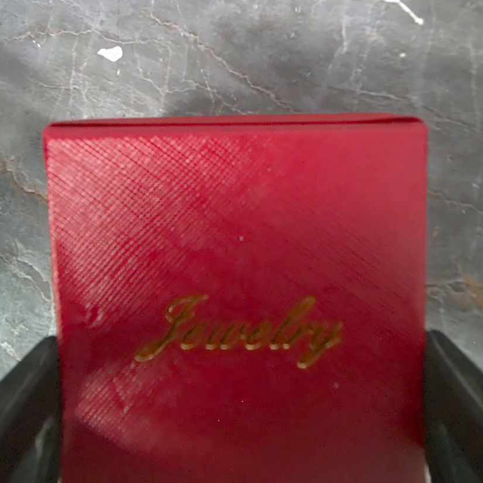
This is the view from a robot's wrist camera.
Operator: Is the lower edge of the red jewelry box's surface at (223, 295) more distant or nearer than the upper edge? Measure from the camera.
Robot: More distant
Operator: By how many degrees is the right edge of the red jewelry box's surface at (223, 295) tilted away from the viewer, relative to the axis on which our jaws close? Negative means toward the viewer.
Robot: 1
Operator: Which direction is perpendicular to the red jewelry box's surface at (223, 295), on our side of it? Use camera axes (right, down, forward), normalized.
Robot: [0.02, 0.28, -0.96]
